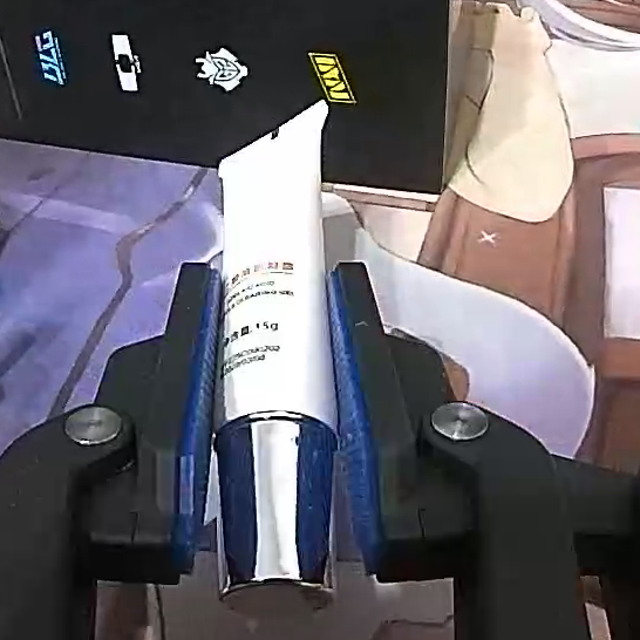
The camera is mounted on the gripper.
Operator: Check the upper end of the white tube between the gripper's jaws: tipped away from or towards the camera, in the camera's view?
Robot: Away
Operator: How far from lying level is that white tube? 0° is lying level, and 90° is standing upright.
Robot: 3°
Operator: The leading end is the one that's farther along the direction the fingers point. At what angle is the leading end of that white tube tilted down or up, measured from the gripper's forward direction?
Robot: Up by 17°
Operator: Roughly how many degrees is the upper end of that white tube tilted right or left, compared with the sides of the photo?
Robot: 0°
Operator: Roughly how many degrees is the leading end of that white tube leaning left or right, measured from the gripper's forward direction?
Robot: 0°
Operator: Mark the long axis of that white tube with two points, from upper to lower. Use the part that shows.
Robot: <273, 102> and <275, 613>
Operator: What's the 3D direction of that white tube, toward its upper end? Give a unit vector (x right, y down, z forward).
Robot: (-0.05, -0.75, 0.66)
